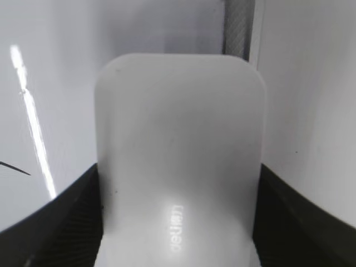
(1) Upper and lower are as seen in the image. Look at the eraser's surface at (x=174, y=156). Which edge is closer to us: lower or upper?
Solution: the upper edge
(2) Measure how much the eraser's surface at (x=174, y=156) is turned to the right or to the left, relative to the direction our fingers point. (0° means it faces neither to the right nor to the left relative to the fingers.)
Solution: 2° to the left
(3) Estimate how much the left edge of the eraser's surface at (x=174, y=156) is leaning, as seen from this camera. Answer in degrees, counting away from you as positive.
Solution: 1
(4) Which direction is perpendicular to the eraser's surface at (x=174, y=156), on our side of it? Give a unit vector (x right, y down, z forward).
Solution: (-0.01, 0.25, -0.97)
